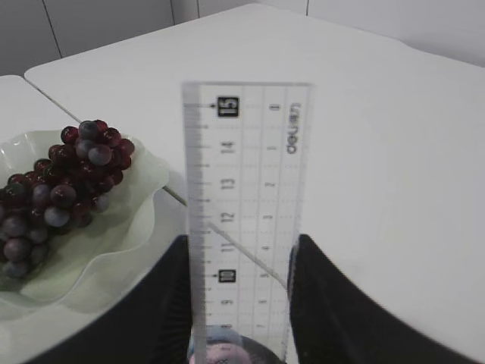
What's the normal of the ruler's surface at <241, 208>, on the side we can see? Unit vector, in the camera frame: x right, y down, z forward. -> [0.06, 0.45, -0.89]
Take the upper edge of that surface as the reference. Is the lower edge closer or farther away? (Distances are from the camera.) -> farther away
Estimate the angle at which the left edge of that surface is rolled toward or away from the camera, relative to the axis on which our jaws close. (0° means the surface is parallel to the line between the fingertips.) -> toward by 2°
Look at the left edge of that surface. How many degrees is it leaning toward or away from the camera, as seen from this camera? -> toward by 4°
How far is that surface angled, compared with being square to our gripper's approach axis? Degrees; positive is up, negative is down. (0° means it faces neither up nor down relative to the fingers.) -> 0
